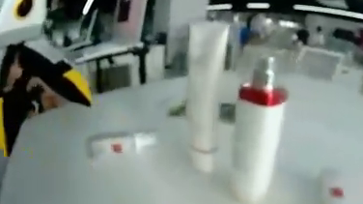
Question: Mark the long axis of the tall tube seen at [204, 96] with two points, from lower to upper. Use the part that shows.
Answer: [203, 171] and [210, 21]

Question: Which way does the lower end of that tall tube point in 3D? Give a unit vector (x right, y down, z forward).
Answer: (0.00, 0.96, 0.29)

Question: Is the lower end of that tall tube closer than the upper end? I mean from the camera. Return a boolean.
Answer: False

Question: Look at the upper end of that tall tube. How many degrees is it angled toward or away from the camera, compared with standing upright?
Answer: Away by 2 degrees.

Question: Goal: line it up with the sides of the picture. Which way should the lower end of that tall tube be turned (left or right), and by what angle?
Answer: Turn it right by 3 degrees.

